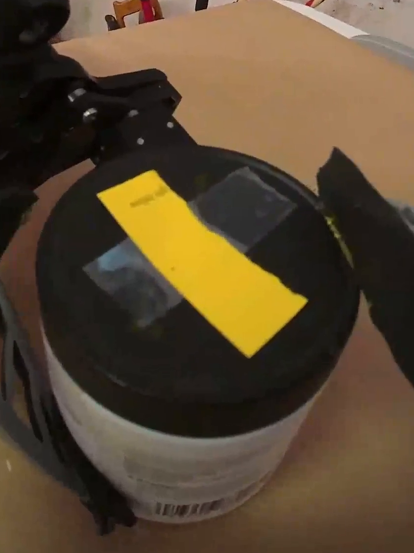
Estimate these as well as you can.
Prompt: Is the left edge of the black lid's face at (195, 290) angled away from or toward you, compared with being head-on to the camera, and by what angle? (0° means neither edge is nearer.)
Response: 7 degrees toward me

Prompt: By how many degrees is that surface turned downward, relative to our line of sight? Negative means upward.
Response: -29

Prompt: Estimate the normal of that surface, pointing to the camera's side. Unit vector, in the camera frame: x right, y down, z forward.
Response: [0.12, -0.51, -0.85]

